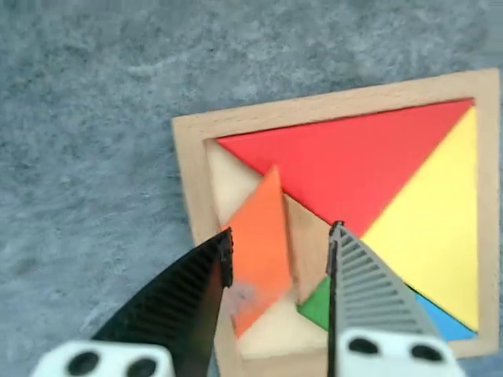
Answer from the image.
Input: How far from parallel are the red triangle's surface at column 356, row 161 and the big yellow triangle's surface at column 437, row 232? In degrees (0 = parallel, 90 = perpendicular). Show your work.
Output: Normal (right, down, forward): x=0.00, y=0.18, z=-0.98
Other normal: x=0.03, y=0.20, z=-0.98
Result: 2°
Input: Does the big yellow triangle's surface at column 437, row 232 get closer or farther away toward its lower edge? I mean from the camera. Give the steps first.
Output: Normal (right, down, forward): x=0.03, y=0.20, z=-0.98
Result: farther away
